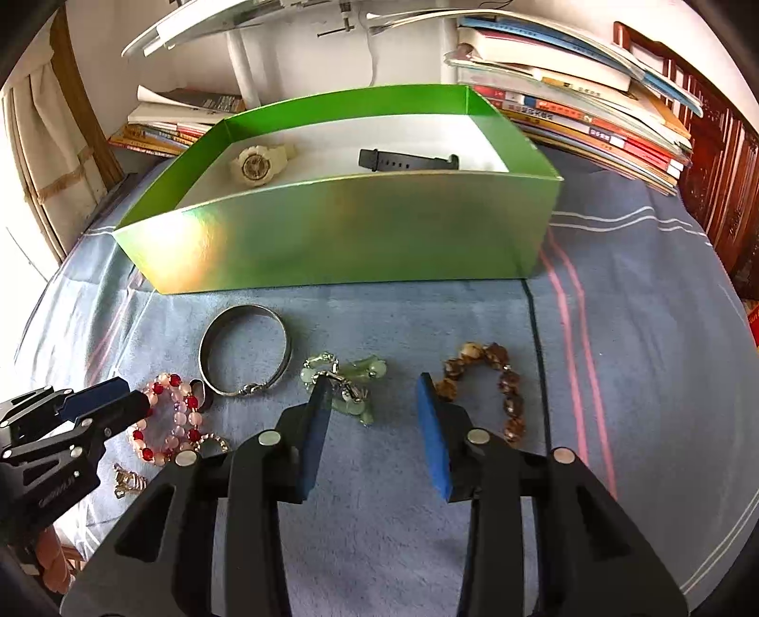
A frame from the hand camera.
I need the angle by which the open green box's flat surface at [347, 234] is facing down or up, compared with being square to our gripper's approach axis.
Down by 41 degrees.
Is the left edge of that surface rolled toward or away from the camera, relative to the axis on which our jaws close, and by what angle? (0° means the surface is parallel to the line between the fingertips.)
Away by 2 degrees.
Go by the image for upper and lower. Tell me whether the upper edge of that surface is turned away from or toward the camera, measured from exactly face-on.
Toward.
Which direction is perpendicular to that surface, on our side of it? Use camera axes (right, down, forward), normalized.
x=-0.03, y=0.83, z=-0.56
